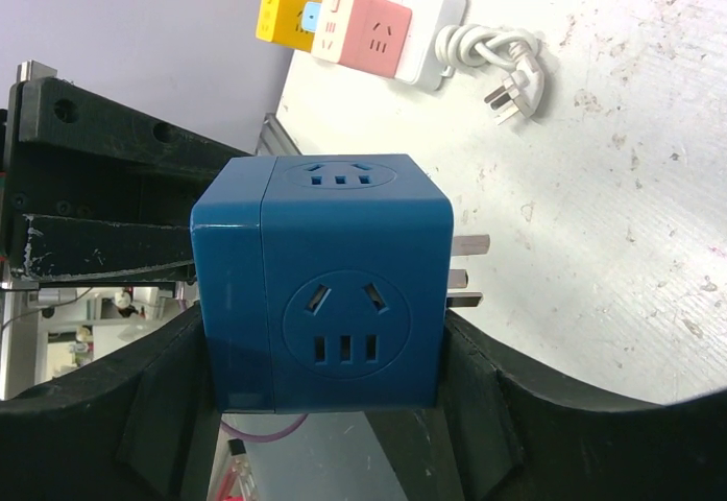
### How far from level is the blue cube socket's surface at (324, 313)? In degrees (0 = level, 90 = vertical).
63 degrees

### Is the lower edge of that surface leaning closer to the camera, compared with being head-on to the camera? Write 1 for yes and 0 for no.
0

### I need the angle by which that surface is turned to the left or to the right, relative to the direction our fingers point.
Right by 2 degrees

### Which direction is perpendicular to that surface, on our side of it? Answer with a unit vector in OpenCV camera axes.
x=0.09, y=0.34, z=-0.94

